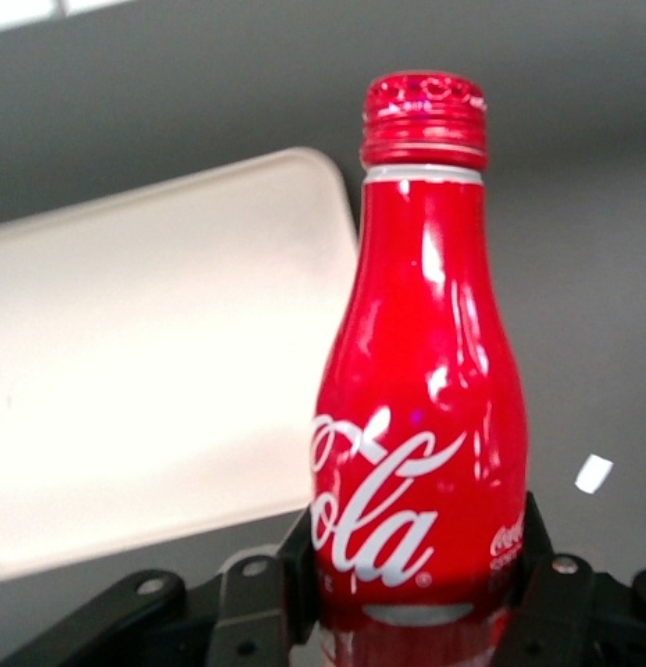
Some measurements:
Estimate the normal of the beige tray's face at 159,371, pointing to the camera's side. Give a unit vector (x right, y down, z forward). [-0.26, 0.05, -0.96]
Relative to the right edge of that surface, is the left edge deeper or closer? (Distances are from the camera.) Deeper
